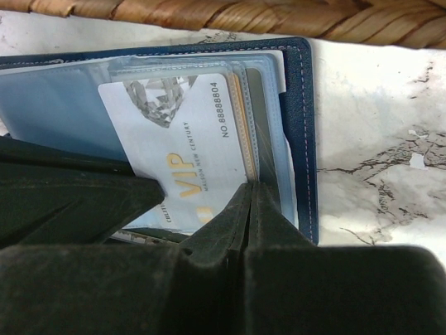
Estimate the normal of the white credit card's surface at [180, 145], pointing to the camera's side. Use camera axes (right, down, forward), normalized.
x=-0.30, y=0.59, z=-0.75
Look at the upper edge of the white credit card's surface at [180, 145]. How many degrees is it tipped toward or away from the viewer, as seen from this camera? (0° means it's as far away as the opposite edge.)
36 degrees toward
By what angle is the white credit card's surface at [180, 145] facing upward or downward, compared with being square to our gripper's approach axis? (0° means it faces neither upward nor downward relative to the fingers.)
16 degrees up
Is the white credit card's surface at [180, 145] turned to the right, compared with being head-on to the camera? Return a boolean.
false
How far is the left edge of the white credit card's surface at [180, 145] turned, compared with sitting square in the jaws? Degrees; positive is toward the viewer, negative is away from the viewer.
-12
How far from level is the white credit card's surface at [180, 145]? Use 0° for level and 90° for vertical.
7 degrees
